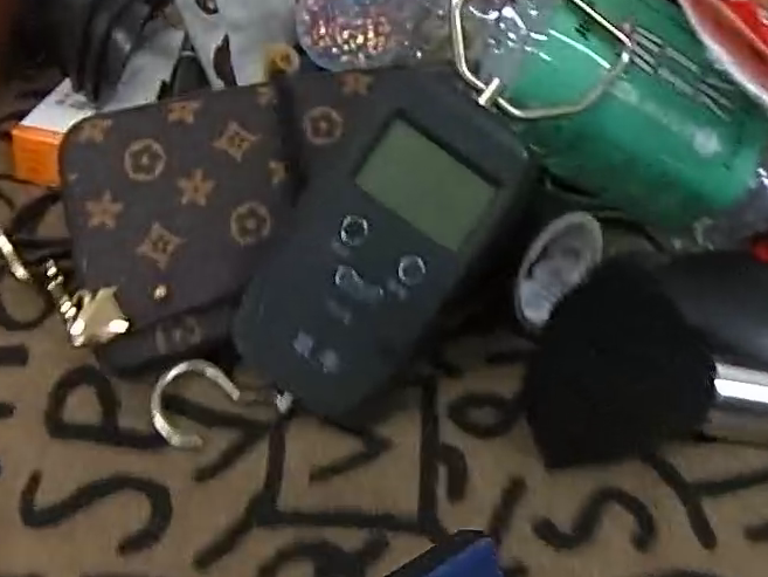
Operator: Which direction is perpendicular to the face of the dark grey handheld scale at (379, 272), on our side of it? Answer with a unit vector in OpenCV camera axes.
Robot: (0.00, 0.09, -1.00)
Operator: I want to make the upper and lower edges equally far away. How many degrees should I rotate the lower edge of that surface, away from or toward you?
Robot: Turn it toward me by 4°.
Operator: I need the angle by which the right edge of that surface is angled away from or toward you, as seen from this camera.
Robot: 0°.
